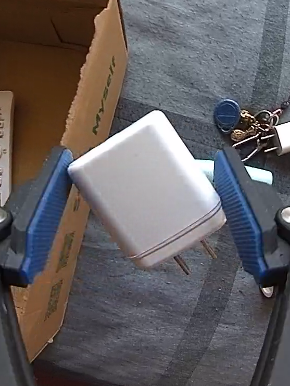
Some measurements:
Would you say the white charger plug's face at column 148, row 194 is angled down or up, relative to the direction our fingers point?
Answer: up
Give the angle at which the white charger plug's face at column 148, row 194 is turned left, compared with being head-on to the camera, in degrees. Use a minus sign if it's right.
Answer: 1
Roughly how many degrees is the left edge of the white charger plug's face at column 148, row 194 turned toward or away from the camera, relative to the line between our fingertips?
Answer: 1° away
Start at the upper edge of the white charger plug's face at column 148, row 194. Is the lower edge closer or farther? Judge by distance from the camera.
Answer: farther
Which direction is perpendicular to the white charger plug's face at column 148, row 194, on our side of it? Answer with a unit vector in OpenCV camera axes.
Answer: (-0.02, 0.18, -0.98)
